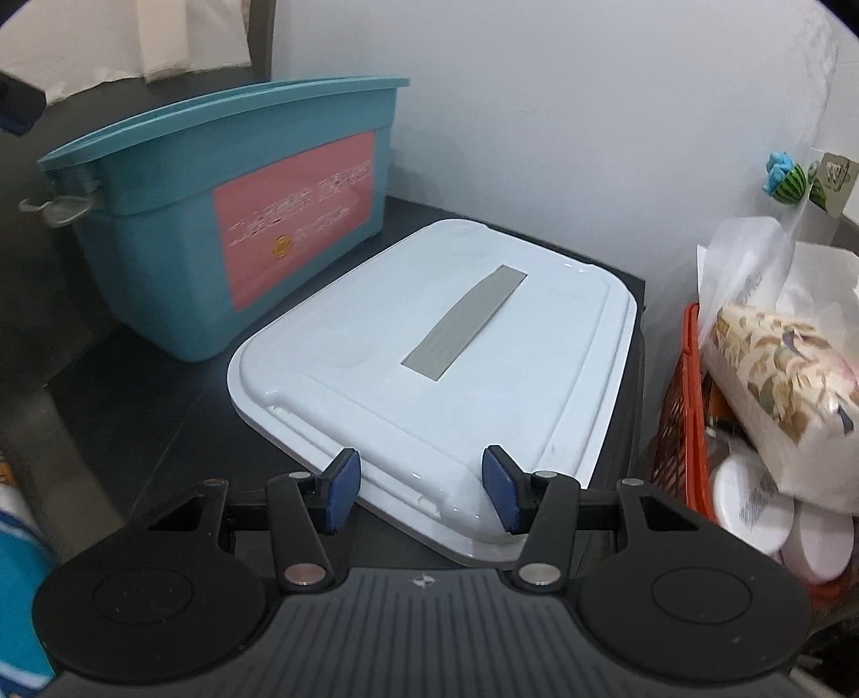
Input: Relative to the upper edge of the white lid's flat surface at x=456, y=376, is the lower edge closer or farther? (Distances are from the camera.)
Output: Closer
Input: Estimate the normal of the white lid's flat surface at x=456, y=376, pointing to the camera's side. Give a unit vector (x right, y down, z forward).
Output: (0.05, -0.74, -0.67)
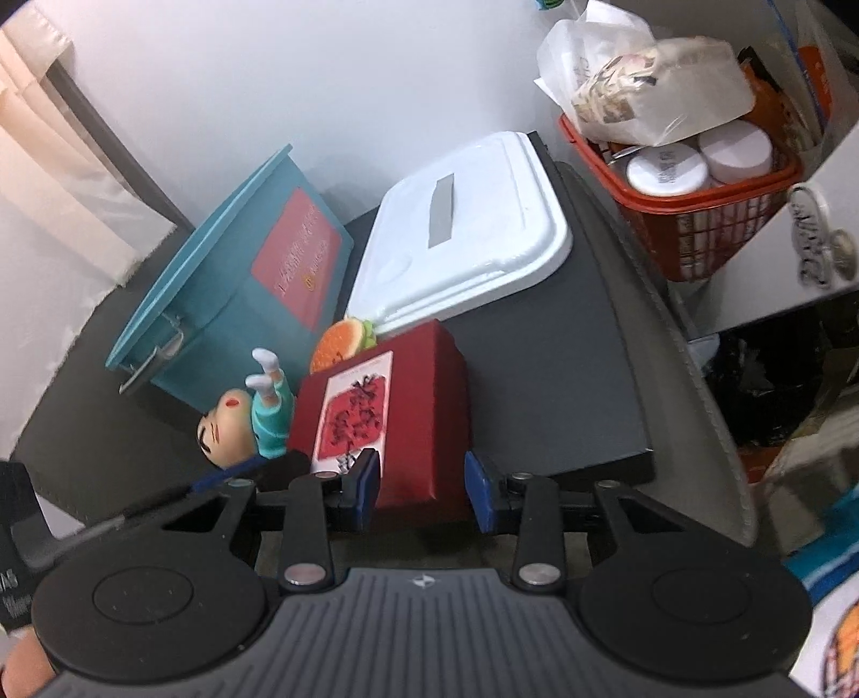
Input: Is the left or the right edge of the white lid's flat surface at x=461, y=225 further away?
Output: Left
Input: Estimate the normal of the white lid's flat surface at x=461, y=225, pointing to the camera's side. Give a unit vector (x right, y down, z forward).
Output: (-0.52, -0.59, -0.62)
